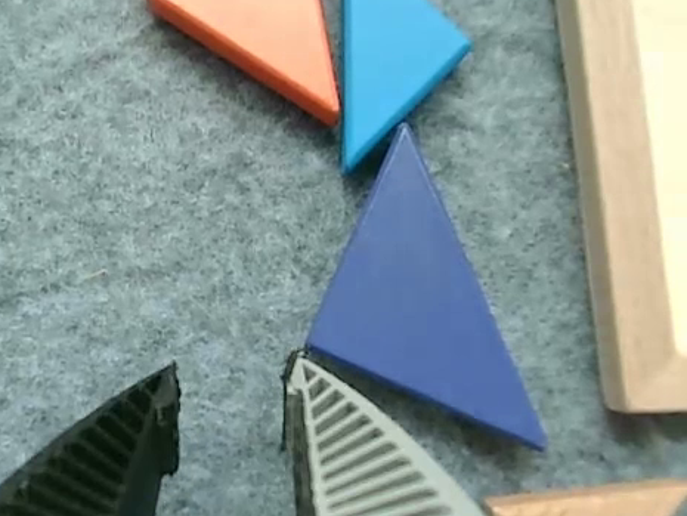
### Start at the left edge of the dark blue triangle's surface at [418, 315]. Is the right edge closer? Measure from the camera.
No.

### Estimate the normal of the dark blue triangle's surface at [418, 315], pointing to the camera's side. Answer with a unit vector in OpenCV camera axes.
[0.07, -0.16, -0.98]

